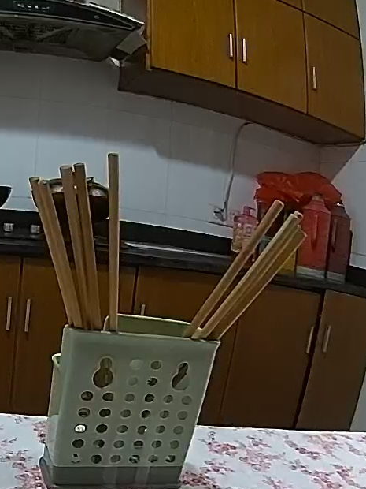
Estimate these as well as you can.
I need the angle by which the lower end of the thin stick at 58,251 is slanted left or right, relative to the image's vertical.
right by 15 degrees
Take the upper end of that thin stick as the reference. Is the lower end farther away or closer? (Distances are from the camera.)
farther away
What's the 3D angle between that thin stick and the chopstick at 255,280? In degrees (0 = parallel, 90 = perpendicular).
42 degrees
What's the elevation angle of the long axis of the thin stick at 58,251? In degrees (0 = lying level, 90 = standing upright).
60 degrees
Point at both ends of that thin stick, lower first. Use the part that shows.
77,328 and 37,176
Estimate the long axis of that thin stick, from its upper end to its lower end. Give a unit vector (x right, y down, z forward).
[0.07, 0.88, 0.47]
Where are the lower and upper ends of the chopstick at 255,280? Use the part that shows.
204,341 and 304,218
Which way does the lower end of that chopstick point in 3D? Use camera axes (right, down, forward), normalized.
[-0.59, 0.78, 0.21]
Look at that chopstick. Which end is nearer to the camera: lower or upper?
the upper end
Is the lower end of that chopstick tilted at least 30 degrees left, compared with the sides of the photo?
yes
